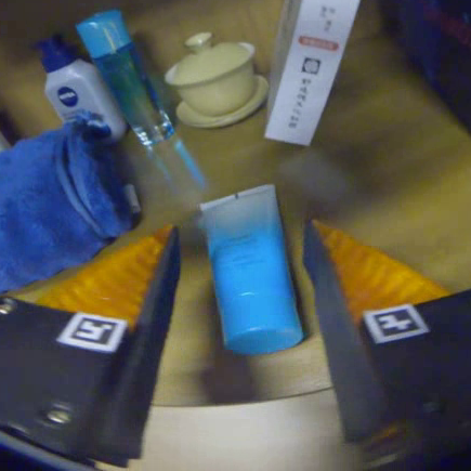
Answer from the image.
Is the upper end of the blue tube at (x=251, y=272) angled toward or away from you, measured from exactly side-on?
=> Away
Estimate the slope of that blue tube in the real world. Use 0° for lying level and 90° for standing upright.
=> 6 deg
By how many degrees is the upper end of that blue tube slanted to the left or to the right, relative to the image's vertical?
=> 6 deg left
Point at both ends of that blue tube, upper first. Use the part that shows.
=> (x=243, y=187) and (x=260, y=354)
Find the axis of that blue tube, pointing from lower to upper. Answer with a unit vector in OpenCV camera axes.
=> (-0.03, -0.73, 0.69)
